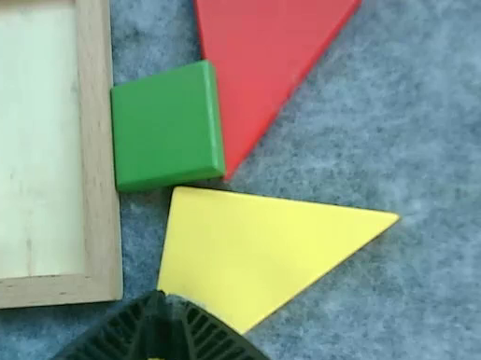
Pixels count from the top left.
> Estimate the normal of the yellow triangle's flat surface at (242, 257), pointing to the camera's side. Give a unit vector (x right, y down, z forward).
x=-0.11, y=-0.21, z=-0.97
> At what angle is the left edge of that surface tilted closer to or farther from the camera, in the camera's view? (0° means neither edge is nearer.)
6° farther from the camera
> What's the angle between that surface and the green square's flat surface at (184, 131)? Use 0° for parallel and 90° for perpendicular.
10°
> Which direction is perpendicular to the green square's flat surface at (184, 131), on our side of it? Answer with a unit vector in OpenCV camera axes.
x=-0.28, y=-0.21, z=-0.94
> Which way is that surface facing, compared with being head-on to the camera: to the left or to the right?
To the left
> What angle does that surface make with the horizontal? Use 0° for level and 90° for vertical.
18°
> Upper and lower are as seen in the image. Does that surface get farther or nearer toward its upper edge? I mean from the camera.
Farther
